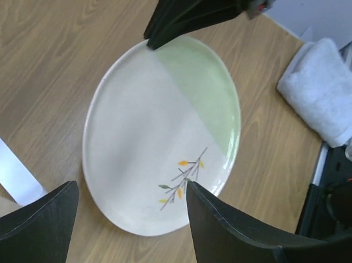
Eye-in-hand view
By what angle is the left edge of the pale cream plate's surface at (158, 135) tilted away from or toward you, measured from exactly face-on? 34 degrees toward me
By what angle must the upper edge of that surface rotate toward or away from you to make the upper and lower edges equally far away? Turn it 8 degrees away from me
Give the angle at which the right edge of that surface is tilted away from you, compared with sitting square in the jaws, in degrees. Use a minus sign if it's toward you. 31
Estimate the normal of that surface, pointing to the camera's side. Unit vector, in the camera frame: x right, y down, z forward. (0.61, 0.10, -0.78)
